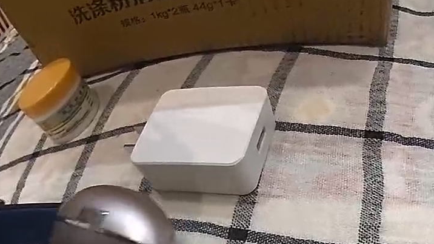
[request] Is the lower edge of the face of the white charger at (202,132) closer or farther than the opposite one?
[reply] Closer
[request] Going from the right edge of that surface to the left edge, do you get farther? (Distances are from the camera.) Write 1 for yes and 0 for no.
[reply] 1
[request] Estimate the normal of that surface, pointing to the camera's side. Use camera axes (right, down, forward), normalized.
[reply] (-0.31, -0.66, -0.69)
